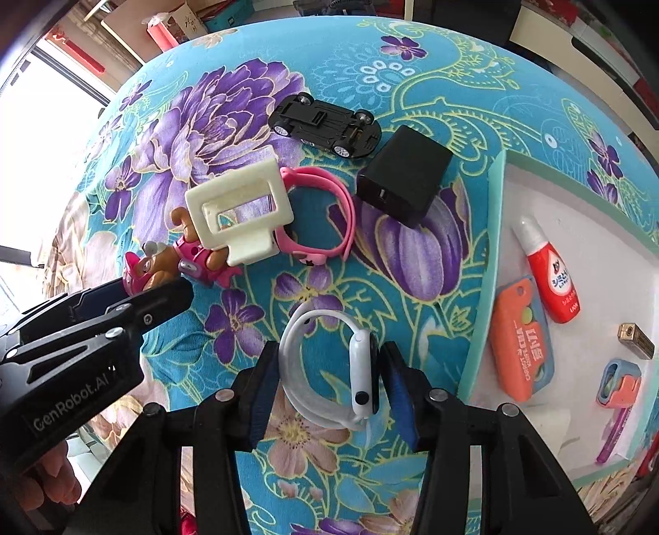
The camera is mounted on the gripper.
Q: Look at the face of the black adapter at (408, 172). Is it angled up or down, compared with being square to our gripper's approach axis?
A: Up.
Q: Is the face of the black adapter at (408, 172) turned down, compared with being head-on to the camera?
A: No.
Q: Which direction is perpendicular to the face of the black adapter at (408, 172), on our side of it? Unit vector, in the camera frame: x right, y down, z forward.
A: (-0.05, -0.17, -0.98)
